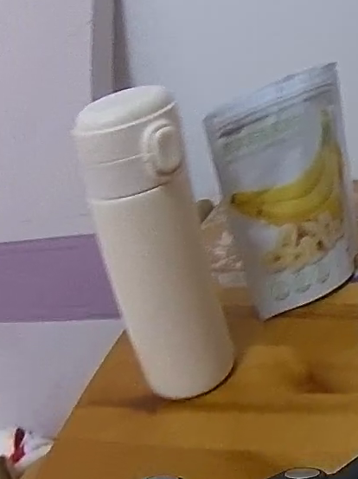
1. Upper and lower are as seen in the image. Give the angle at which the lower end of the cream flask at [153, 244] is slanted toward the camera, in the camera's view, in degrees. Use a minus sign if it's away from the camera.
-26
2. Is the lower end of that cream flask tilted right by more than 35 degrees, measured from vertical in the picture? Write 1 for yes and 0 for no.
0
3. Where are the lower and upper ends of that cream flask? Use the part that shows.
[202, 394] and [121, 90]
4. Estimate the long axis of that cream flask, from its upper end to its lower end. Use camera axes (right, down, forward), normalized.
[0.25, 0.87, 0.42]
